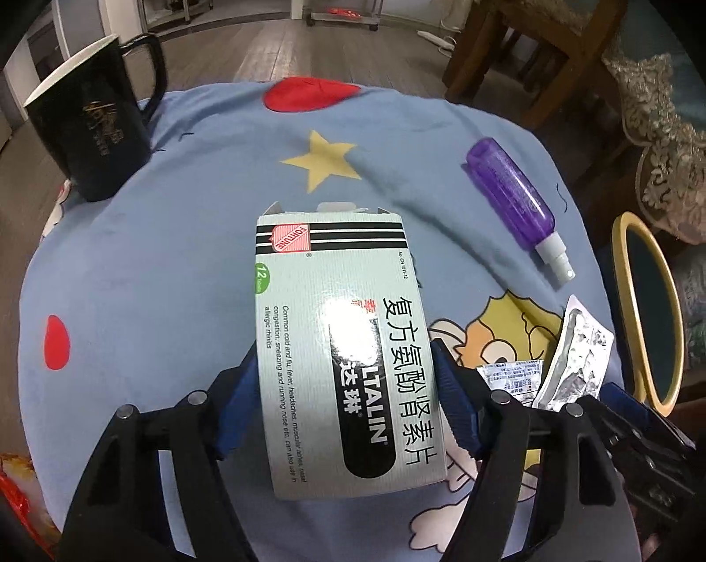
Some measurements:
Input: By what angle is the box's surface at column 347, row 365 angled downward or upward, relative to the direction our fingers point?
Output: 38° up
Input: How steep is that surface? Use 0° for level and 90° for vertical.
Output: 4°
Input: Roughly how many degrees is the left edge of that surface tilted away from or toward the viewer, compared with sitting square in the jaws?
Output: 5° toward
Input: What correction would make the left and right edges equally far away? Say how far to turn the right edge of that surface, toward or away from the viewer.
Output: turn it 6° toward the viewer
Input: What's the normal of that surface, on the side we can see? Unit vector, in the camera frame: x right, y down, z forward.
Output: x=0.12, y=-0.37, z=-0.92
